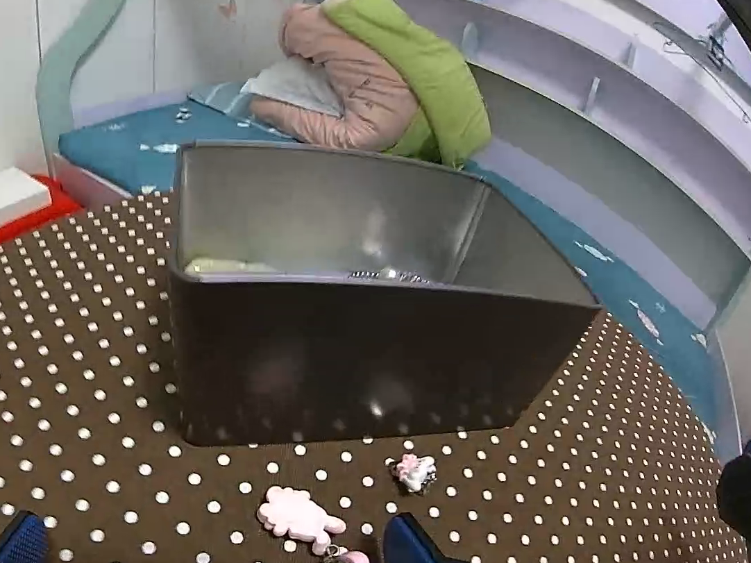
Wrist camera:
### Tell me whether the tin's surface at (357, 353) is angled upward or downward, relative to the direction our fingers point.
downward

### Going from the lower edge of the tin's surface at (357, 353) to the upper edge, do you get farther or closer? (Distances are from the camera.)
closer

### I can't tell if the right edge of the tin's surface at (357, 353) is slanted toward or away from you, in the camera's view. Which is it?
away from me

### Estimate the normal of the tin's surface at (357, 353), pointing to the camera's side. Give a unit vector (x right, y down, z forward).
(0.31, 0.61, -0.73)

